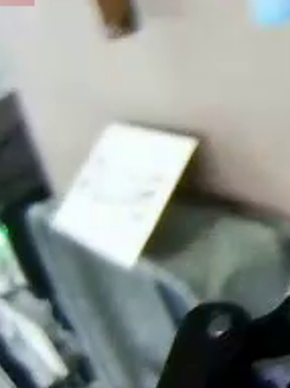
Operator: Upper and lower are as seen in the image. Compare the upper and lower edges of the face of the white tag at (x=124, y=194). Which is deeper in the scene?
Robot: upper
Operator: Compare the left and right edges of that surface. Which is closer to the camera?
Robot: right
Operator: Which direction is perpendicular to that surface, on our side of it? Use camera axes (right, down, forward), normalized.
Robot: (-0.71, -0.50, -0.49)
